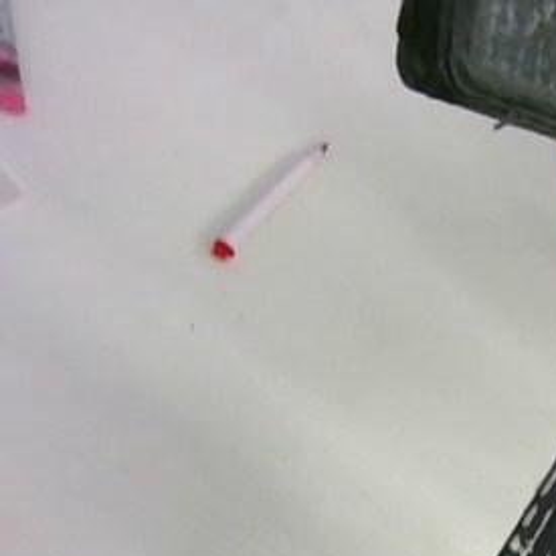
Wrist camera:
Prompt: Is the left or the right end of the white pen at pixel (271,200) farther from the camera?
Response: Right

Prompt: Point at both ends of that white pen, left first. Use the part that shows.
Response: (214,256) and (328,144)

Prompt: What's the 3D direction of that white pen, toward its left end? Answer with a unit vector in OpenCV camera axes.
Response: (-0.57, 0.65, -0.50)

